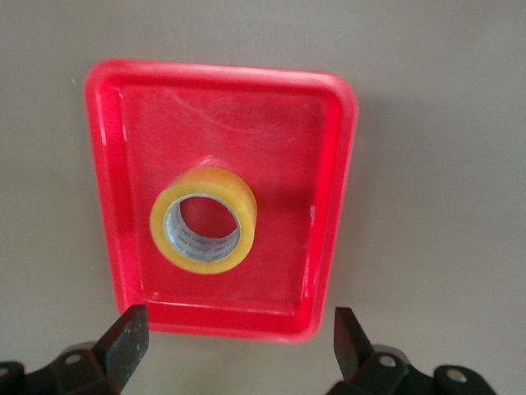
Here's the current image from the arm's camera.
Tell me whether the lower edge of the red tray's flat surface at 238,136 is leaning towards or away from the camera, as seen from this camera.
Away

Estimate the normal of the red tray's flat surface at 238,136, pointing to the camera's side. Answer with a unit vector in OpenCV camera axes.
(-0.05, 0.38, -0.92)

